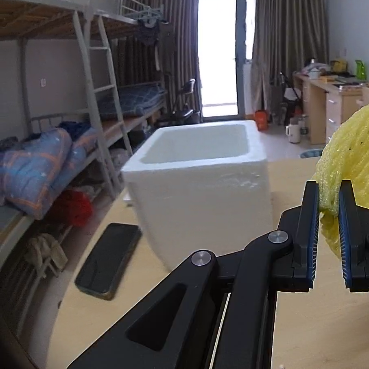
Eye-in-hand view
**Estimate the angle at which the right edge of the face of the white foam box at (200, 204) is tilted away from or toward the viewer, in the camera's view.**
Toward by 6°

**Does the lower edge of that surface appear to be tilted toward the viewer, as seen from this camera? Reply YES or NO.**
NO

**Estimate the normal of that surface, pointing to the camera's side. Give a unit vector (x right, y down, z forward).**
x=-0.16, y=0.47, z=-0.87

